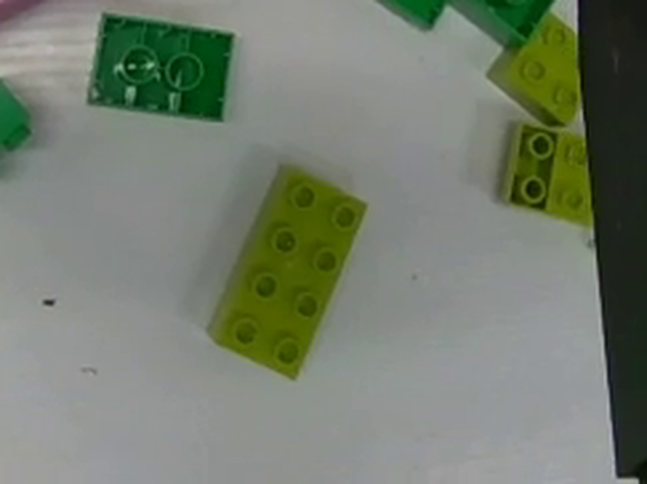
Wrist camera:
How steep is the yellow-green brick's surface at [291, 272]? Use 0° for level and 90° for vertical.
1°

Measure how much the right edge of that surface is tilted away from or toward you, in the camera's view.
12° away from me

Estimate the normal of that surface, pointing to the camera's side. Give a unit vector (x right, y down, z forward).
(0.23, 0.09, -0.97)

